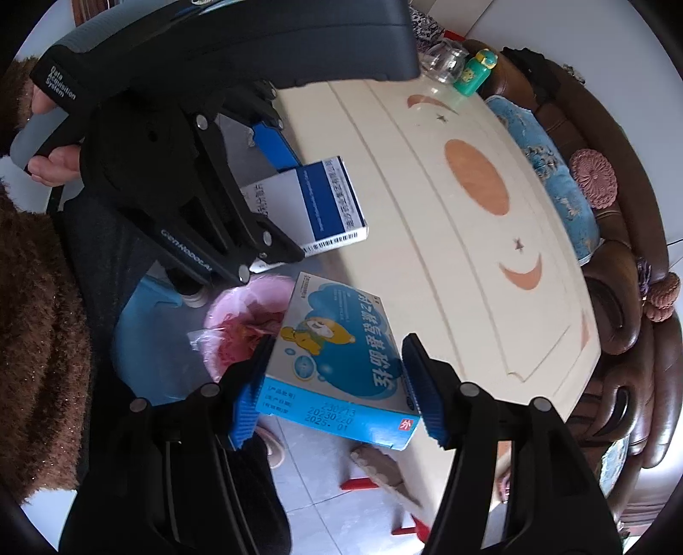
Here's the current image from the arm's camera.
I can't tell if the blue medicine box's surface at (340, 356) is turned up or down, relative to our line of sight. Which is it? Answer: Up
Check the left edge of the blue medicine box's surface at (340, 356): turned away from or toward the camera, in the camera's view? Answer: Toward
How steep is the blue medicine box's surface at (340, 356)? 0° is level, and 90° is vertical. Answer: 47°
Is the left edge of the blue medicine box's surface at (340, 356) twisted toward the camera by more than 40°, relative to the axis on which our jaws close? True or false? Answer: False
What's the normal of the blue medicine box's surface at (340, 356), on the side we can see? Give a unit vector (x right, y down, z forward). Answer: [0.31, -0.88, -0.37]
